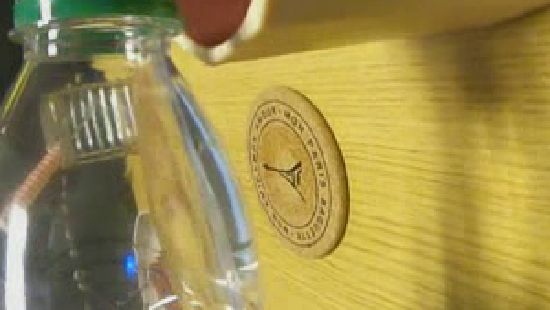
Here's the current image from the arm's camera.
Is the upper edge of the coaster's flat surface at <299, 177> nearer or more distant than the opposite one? nearer
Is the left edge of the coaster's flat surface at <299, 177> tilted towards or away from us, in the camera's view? away
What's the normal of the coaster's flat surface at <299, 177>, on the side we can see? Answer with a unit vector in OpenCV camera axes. x=-0.88, y=0.20, z=-0.44
